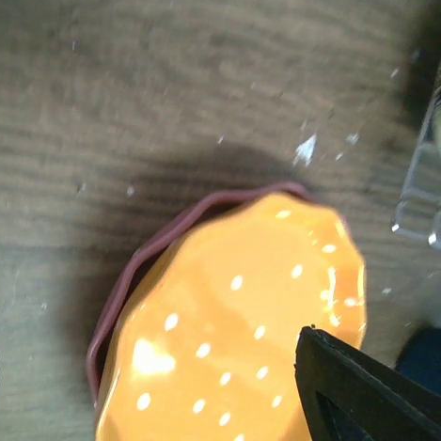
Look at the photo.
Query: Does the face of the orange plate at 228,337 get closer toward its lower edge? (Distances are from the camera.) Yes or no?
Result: no
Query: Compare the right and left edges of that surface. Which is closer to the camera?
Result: left
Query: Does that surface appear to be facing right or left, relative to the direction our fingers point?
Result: right
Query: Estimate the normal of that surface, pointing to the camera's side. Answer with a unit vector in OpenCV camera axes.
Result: (0.64, 0.20, -0.74)
